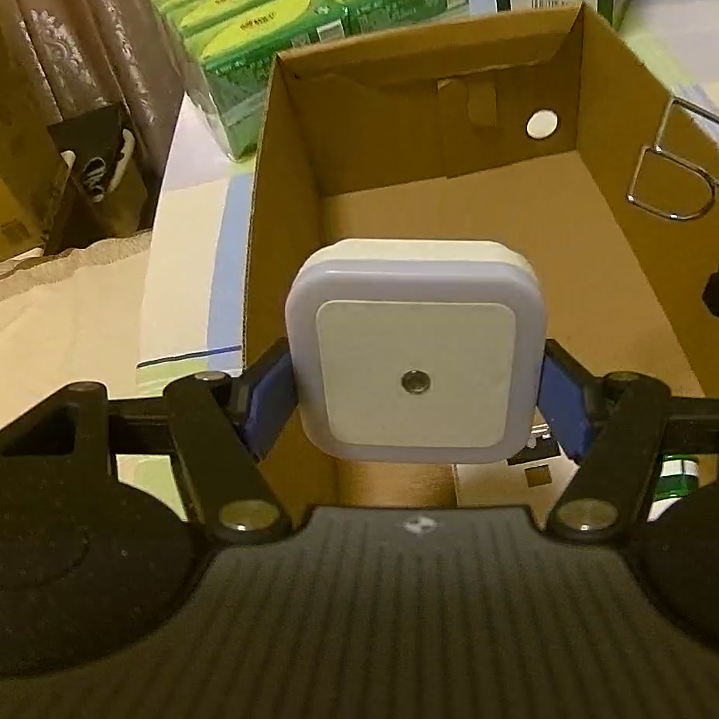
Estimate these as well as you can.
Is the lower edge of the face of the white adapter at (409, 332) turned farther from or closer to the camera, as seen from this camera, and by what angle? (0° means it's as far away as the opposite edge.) 30 degrees farther from the camera
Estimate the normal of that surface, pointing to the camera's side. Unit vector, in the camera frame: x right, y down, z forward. [-0.15, 0.54, -0.83]
